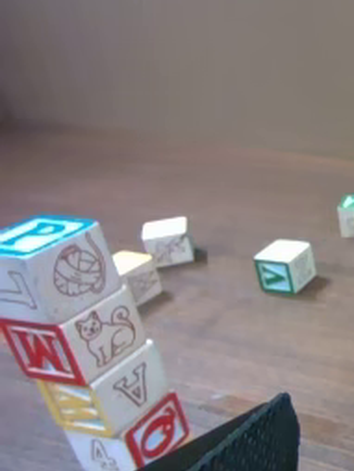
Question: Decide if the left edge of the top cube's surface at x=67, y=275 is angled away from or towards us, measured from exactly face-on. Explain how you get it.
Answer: Normal (right, down, forward): x=0.71, y=0.11, z=-0.70
Result: towards

